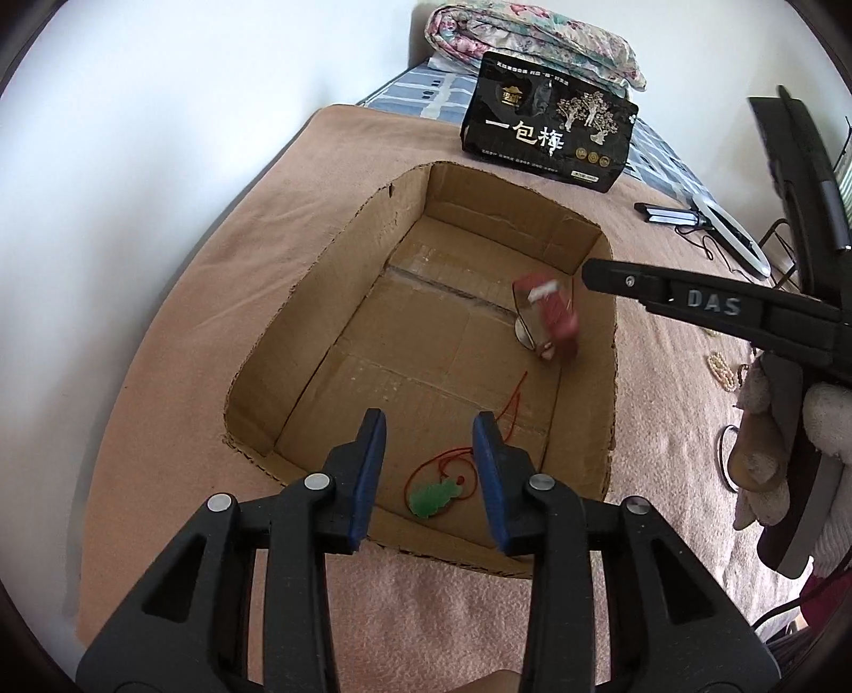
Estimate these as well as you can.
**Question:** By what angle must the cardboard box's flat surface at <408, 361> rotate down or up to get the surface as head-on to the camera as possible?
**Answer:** Turn it down by 27 deg

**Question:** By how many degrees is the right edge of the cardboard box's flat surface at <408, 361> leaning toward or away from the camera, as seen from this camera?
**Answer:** Away by 5 deg

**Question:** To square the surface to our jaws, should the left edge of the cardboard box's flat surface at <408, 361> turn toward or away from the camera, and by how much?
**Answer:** Turn it away from the camera by 7 deg

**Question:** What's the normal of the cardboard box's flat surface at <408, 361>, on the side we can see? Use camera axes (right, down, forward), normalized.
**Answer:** [0.13, -0.50, -0.86]

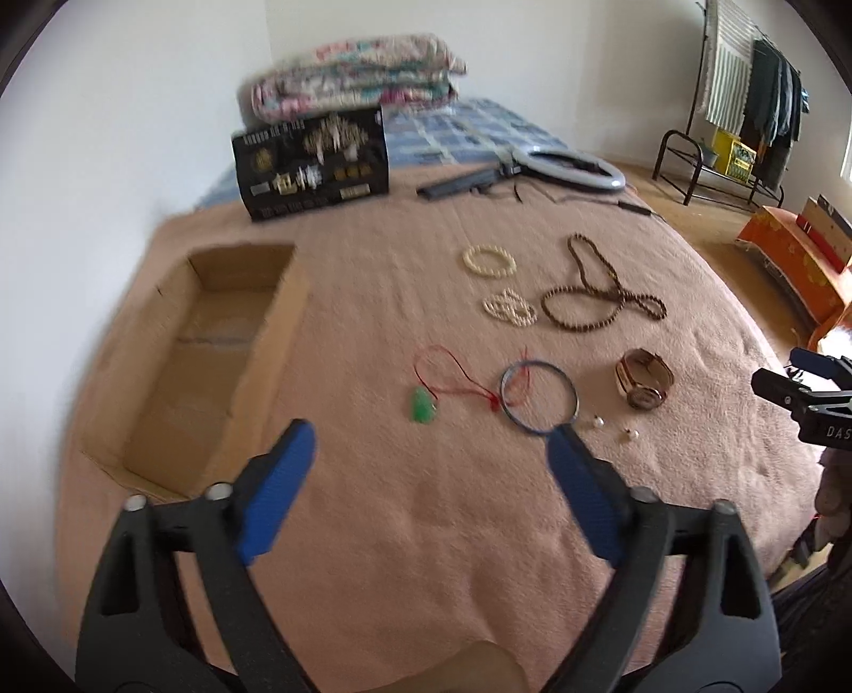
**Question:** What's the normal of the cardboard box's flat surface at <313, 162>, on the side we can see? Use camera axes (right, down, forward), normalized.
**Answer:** [0.31, 0.54, -0.78]

